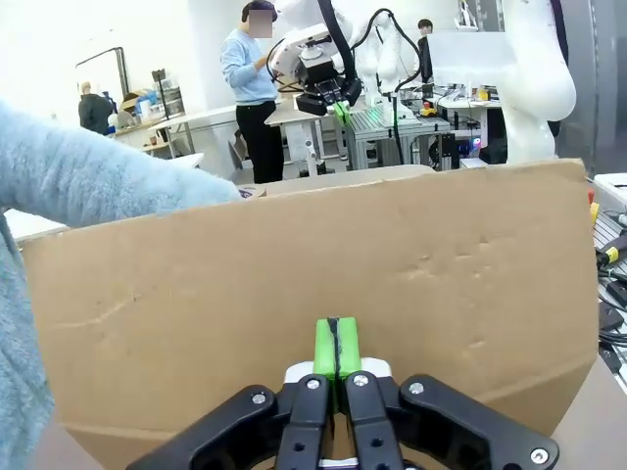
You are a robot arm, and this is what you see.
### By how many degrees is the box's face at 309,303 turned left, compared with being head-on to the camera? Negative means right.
3

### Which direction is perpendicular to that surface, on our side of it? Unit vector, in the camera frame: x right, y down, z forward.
(-0.04, -0.06, -1.00)

